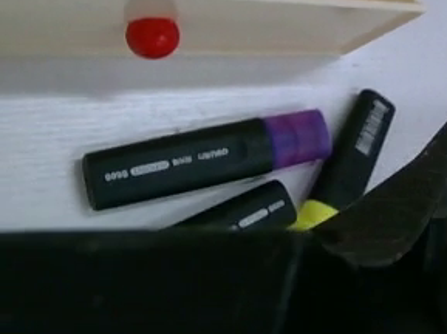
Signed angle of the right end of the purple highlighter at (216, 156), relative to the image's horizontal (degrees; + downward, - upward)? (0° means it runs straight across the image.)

-13

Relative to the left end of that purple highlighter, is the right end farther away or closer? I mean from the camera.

farther away

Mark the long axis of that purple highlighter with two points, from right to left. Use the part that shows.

(328, 131) and (85, 185)

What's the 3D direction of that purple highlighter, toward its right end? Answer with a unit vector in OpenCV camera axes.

(0.91, -0.20, 0.36)

